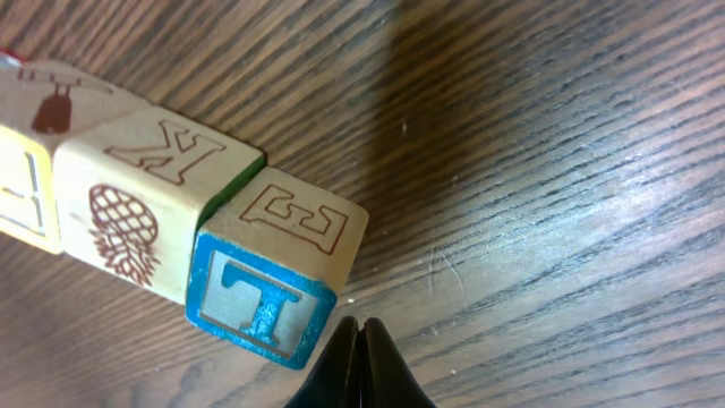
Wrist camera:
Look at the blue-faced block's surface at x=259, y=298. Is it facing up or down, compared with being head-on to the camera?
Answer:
Down.
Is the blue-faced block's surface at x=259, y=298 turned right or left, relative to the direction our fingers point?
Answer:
Left.
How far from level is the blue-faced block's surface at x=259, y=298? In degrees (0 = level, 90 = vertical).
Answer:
6 degrees.
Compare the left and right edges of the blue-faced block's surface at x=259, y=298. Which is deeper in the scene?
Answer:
Left.
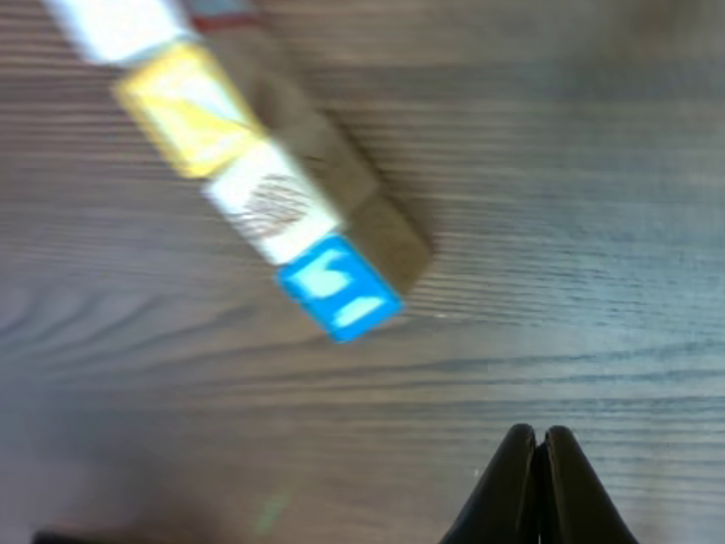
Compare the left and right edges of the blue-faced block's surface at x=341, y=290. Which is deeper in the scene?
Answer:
Left.
